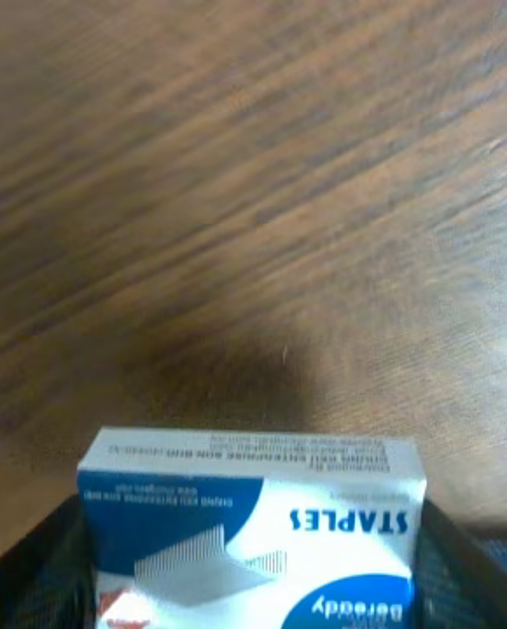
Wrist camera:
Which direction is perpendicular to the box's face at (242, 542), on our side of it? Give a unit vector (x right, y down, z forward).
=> [-0.05, 0.23, -0.97]
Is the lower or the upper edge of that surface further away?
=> The lower edge.
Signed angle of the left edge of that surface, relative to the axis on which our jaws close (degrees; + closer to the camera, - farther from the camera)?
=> -3
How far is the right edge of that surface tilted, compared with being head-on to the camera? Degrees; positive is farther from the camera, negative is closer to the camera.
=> -5
